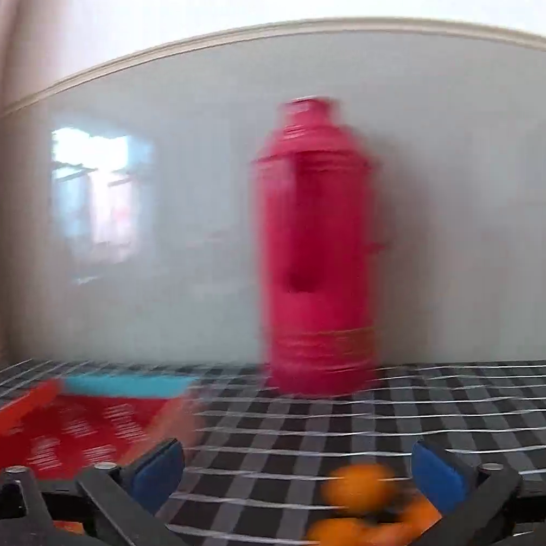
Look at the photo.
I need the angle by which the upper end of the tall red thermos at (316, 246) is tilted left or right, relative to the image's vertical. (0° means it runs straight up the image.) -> Left by 3°.
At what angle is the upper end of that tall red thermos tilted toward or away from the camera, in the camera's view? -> Toward the camera by 3°.
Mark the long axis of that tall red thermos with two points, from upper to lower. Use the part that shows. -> (307, 97) and (323, 396)
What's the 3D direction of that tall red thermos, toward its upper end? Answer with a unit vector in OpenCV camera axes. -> [-0.07, -0.99, -0.10]
